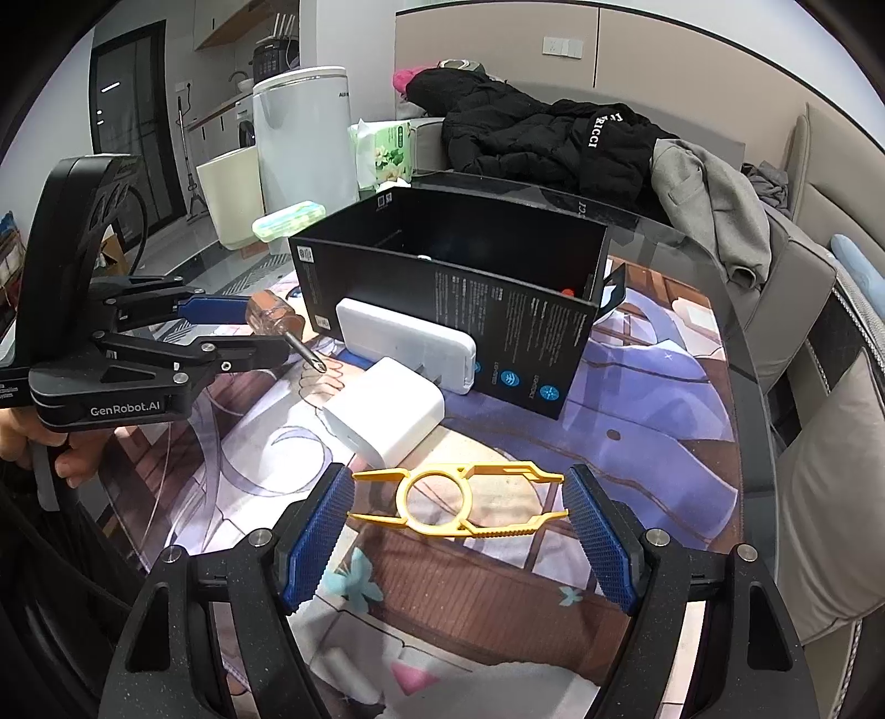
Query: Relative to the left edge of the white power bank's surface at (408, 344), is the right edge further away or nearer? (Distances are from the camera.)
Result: nearer
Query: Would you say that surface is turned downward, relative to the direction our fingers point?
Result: yes
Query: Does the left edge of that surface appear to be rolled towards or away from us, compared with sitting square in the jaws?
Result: away
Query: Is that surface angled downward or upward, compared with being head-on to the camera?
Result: down
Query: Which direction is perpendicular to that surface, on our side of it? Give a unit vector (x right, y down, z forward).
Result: [-0.46, 0.59, -0.66]
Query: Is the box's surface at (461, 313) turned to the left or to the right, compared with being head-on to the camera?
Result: left
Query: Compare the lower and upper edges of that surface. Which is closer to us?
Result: upper
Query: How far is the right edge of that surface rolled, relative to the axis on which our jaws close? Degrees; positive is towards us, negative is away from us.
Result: 25
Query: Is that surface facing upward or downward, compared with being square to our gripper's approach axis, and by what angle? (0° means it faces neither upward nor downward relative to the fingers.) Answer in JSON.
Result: {"direction": "down", "degrees": 31}
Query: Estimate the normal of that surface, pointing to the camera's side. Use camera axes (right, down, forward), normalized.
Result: [-0.45, 0.60, -0.66]
